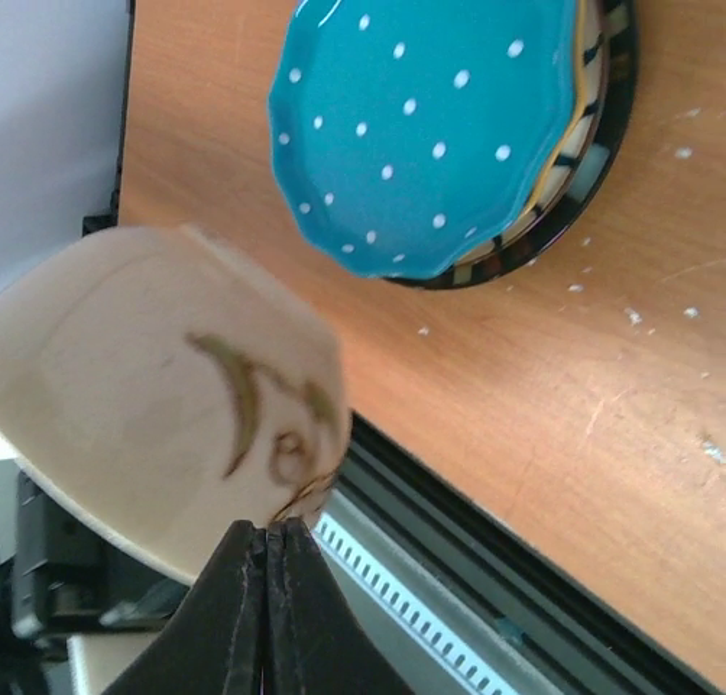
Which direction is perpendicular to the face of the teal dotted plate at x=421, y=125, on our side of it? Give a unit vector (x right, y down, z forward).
x=-0.63, y=0.16, z=-0.76
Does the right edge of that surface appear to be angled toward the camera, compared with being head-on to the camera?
Yes.
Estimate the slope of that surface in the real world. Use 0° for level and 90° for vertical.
4 deg.
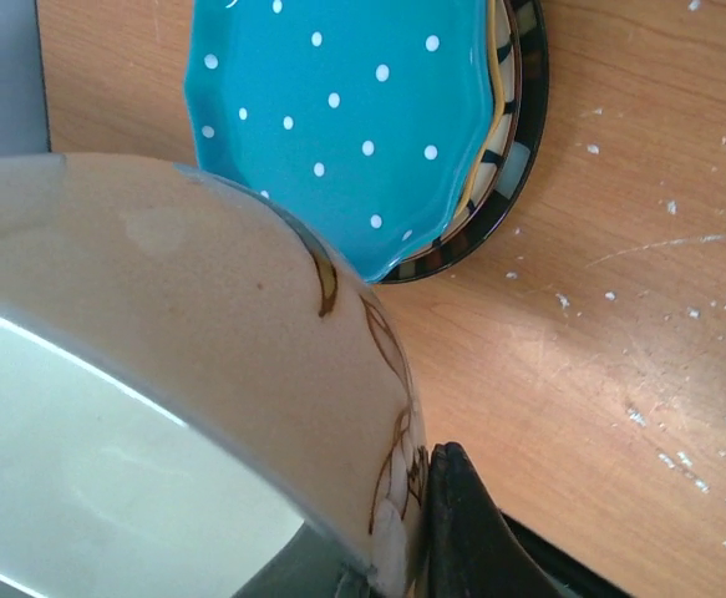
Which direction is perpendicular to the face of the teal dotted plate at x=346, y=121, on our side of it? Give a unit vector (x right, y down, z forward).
x=-0.58, y=0.25, z=-0.77
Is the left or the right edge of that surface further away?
The left edge.
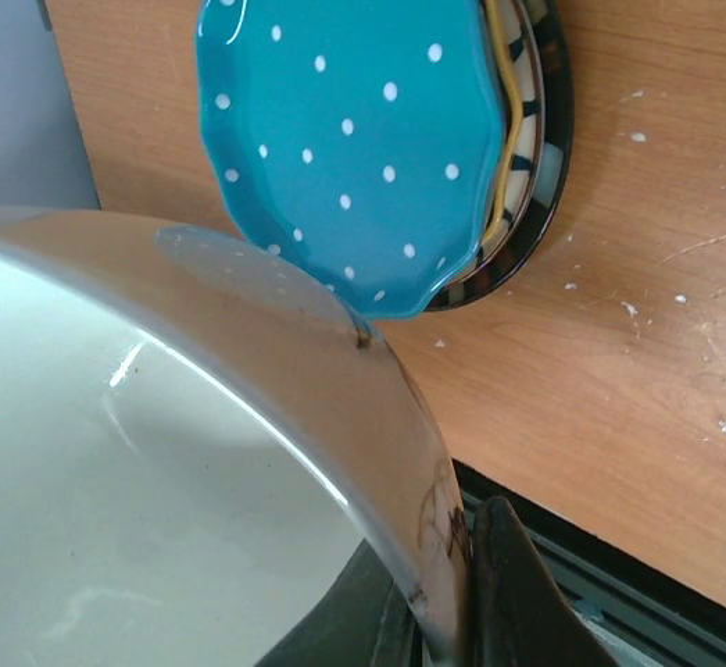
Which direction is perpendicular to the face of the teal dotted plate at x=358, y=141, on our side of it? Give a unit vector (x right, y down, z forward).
x=-0.68, y=0.36, z=-0.64
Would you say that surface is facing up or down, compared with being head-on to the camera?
Down.
